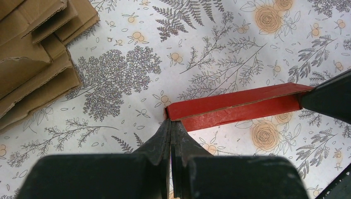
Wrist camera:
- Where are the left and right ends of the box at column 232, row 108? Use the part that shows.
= column 166, row 120 and column 315, row 92
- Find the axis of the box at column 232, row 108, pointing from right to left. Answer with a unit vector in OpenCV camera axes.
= [-0.98, 0.17, -0.08]
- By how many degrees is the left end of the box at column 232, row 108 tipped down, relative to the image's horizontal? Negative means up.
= 10
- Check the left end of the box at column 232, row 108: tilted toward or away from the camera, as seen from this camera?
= toward
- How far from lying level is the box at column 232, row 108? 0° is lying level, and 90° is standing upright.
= 1°
